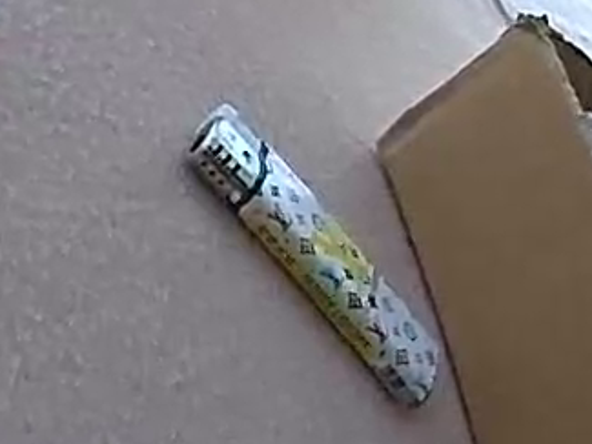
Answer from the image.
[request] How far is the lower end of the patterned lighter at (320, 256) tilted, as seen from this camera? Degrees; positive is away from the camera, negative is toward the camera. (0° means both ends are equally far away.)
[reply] 17
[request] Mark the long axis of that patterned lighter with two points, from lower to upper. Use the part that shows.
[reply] (432, 393) and (200, 125)
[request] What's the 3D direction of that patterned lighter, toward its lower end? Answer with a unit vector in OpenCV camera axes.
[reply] [0.66, 0.71, 0.26]
